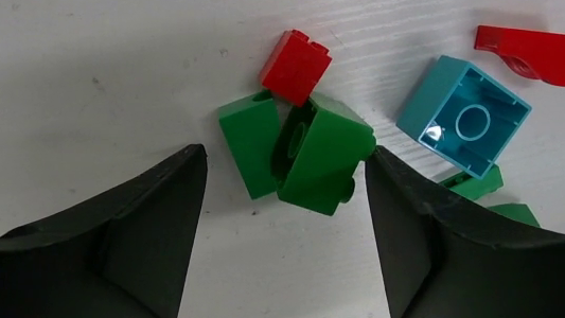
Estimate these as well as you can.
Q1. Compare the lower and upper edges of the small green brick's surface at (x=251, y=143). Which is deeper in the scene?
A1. The lower edge

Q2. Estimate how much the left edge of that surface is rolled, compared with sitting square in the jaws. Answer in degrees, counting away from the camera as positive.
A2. -6

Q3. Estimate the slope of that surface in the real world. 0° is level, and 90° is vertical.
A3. 3 deg

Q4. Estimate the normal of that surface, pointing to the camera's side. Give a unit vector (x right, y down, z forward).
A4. [0.07, 0.35, -0.93]

